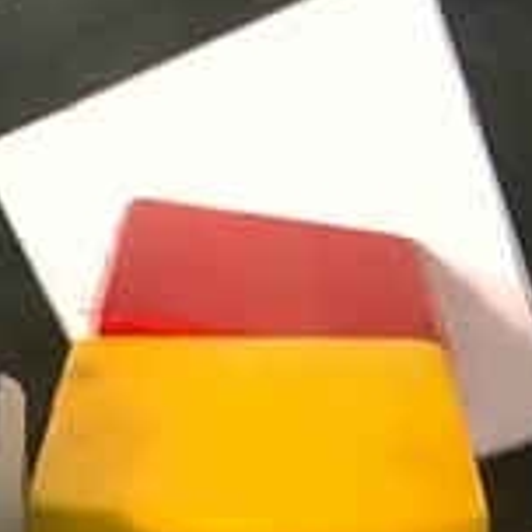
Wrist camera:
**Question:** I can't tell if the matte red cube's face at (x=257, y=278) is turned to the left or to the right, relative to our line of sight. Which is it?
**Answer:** Right

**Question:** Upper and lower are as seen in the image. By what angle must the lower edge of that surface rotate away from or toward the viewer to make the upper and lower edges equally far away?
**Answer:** Turn it away from the viewer by 68°

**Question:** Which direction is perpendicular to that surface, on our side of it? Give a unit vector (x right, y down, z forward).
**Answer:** [0.17, -0.92, -0.36]

